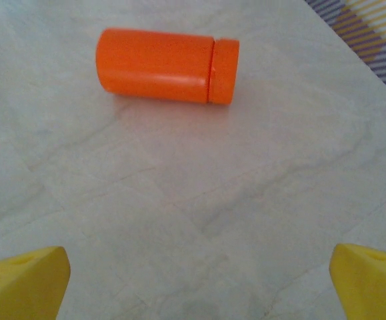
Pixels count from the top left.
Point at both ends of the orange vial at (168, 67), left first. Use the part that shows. (96, 58) and (235, 76)
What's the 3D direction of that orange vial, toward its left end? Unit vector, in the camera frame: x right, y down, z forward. (-0.98, -0.16, 0.10)
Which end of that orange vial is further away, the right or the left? The left end
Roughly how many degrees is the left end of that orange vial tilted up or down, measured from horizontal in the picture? Up by 7 degrees
